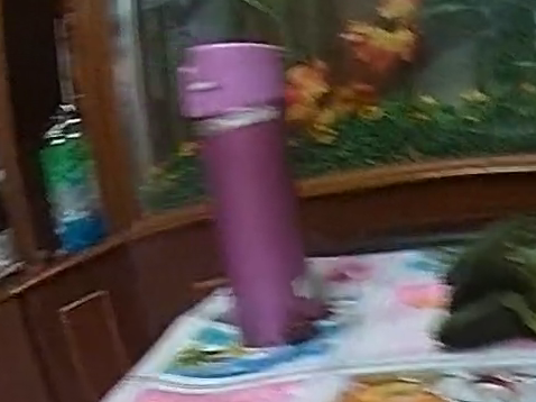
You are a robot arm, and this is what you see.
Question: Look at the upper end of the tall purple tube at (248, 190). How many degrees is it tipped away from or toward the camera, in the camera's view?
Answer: 8 degrees toward

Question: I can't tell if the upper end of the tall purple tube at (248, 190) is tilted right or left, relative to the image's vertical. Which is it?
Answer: Left

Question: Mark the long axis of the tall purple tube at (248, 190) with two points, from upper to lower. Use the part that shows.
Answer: (223, 37) and (284, 344)

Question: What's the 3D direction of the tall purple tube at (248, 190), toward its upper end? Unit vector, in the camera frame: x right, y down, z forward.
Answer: x=-0.24, y=-0.96, z=-0.15

